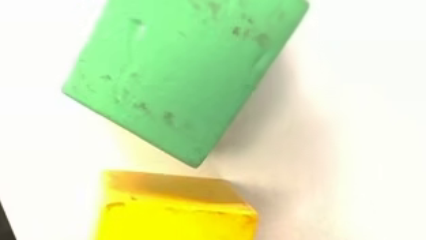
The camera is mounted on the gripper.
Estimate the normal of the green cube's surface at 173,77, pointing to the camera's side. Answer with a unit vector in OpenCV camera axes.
[0.19, 0.13, -0.97]
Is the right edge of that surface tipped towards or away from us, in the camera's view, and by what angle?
Away by 7 degrees.
